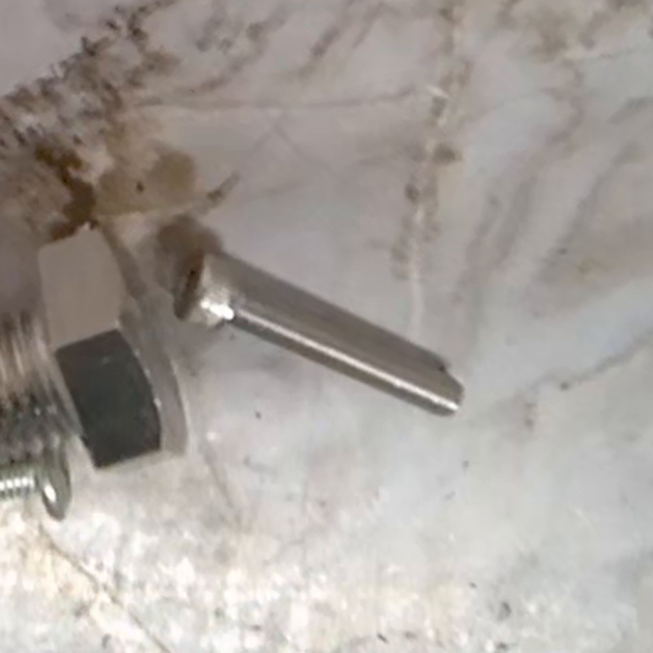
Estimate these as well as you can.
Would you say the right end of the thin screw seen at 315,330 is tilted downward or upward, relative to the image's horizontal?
Downward

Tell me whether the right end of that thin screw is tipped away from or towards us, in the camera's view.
Away from us

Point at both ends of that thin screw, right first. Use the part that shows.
466,398 and 177,267

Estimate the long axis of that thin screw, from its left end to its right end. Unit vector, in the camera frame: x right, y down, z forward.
x=0.81, y=0.35, z=0.47

